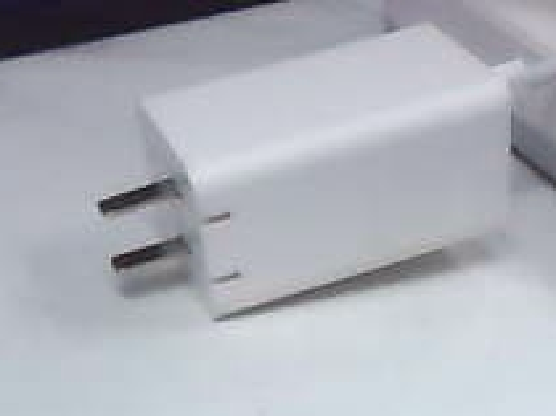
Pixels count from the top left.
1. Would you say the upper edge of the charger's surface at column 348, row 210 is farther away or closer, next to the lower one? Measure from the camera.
closer
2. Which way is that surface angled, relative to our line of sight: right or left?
right
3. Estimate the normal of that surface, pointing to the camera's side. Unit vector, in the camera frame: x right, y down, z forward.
[0.38, 0.34, -0.86]
